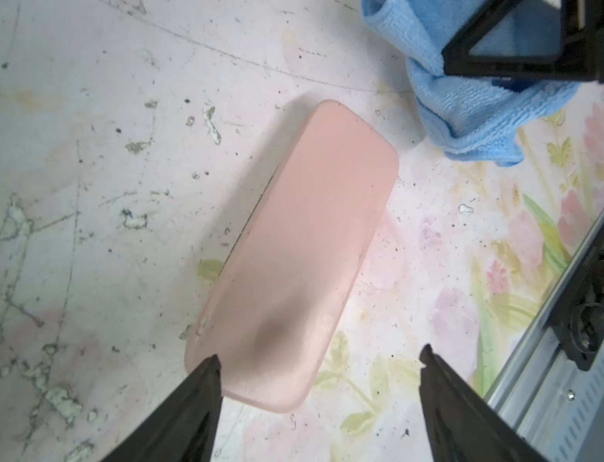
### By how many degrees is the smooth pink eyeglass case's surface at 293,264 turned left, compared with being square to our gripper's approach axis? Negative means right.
-25

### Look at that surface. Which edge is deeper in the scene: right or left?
The right edge.

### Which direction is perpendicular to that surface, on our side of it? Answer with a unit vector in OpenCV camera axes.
[0.30, -0.05, -0.95]

